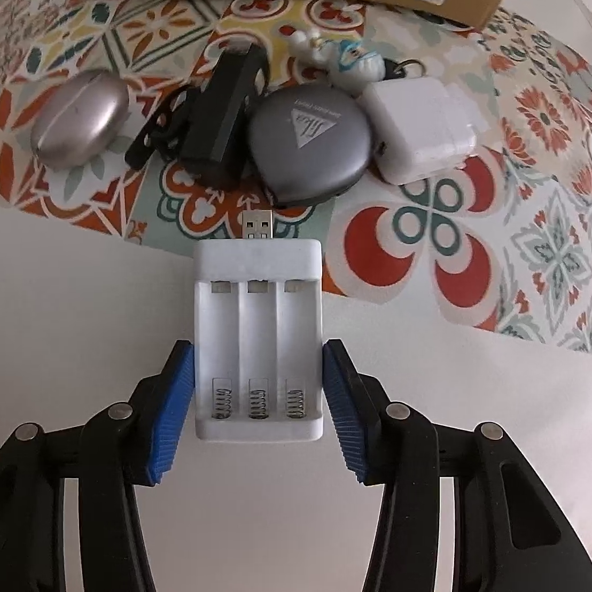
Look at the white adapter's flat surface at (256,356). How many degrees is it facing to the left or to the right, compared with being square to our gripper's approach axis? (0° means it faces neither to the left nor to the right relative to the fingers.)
1 degree left

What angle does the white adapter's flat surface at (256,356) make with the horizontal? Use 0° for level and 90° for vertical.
4 degrees

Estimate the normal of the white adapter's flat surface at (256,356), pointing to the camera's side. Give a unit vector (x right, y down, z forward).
(0.10, -0.09, -0.99)

